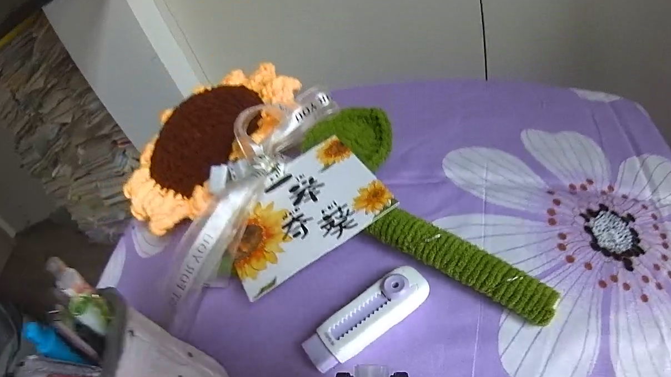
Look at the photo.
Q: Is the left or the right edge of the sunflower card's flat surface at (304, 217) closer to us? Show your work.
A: Normal (right, down, forward): x=-0.29, y=-0.62, z=-0.72
Result: right
